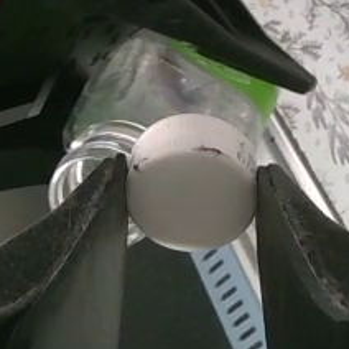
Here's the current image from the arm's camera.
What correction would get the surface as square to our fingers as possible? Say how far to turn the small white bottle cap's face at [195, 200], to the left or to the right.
Turn it 1° to the left
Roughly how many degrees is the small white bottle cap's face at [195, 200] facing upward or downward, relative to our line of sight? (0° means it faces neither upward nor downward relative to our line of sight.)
34° downward
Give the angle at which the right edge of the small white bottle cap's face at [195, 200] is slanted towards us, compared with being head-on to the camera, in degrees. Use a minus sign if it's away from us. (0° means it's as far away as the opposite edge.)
0
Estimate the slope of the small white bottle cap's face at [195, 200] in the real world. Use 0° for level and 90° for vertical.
53°
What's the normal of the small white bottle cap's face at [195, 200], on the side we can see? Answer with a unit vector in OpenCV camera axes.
x=-0.03, y=0.53, z=-0.85
